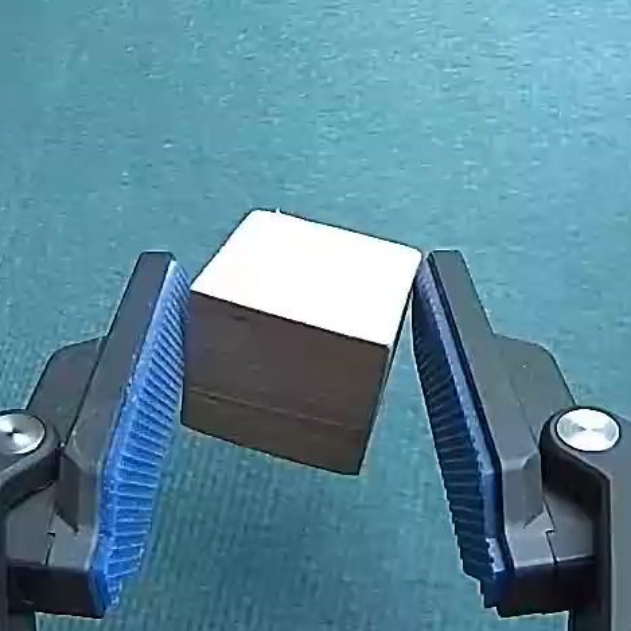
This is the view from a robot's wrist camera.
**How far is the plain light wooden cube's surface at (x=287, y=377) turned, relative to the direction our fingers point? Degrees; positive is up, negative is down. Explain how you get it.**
Normal (right, down, forward): x=-0.26, y=0.53, z=-0.81
Fingers: x=-0.01, y=-0.54, z=0.84
Result: -1

